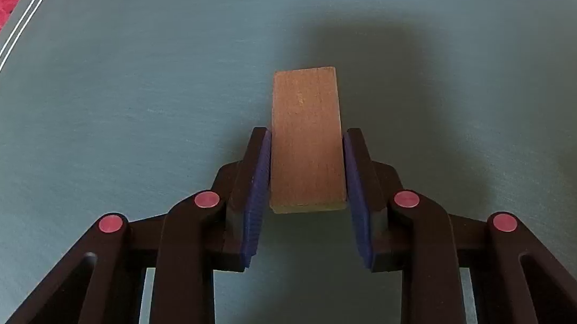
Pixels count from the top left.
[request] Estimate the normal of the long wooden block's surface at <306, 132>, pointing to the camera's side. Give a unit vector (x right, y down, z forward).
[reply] x=-0.14, y=-0.33, z=-0.93
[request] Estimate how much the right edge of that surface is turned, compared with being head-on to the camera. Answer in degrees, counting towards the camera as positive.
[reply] 6
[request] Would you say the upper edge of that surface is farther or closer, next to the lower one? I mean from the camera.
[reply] farther
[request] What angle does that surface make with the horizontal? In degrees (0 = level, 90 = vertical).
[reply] 7 degrees
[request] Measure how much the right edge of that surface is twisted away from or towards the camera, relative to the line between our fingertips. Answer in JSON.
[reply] {"direction": "towards", "degrees": 5}
